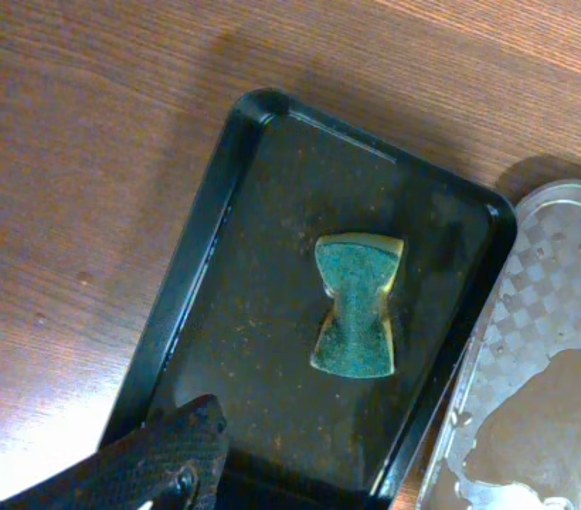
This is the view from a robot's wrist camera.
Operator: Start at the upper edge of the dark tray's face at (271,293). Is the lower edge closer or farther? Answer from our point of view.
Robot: farther
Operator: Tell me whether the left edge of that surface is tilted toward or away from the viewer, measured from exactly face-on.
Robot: away from the viewer
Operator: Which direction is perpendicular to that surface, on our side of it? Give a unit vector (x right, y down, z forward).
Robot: [-0.26, 0.13, -0.96]
